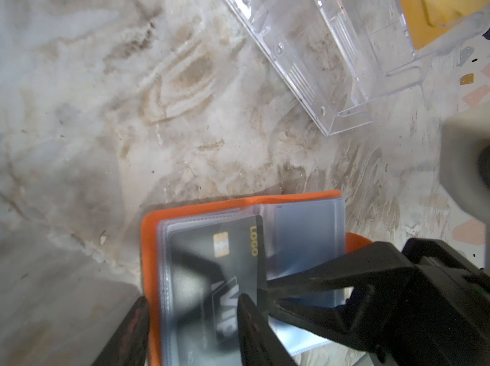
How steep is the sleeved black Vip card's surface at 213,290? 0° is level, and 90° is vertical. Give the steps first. Normal (right, down, forward): [0.59, 0.02, -0.81]
Up: [0.71, 0.01, -0.71]
Result: 9°
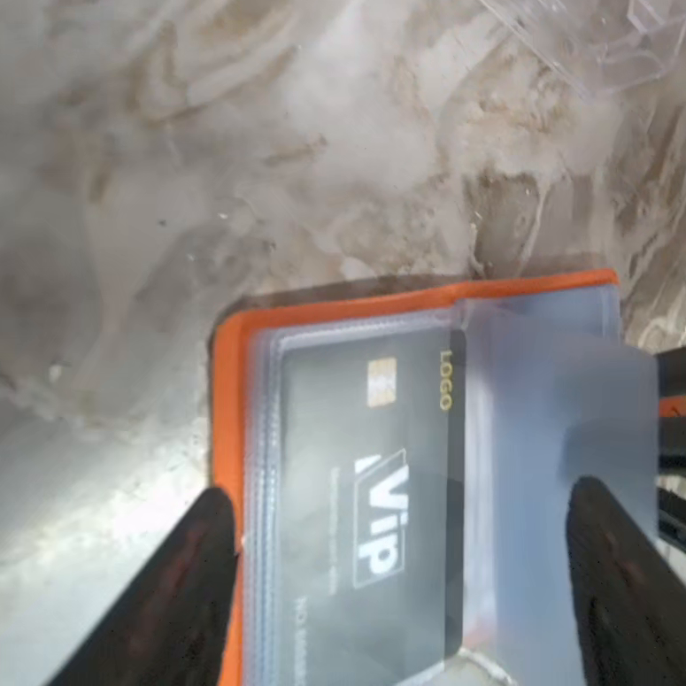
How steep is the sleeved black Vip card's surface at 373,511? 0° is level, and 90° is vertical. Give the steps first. Normal (right, down, forward): [0.45, 0.20, -0.87]
Up: [0.49, 0.20, -0.85]
Result: 3°
